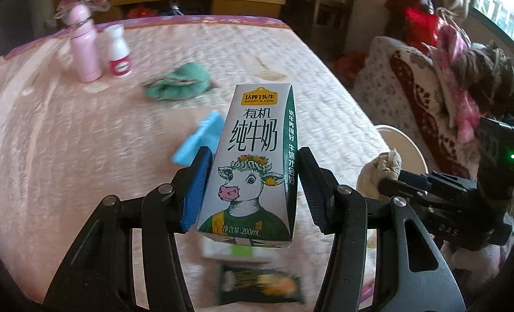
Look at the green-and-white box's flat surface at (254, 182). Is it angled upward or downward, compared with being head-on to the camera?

up

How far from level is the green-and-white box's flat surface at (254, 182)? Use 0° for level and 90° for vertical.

16°

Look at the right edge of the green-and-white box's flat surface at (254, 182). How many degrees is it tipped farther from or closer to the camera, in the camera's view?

7° closer

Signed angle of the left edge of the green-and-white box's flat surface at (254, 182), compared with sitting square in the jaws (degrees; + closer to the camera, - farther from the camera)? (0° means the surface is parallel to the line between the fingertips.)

-7

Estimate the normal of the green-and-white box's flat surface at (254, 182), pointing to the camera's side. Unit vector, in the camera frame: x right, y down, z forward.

(-0.10, -0.54, -0.84)

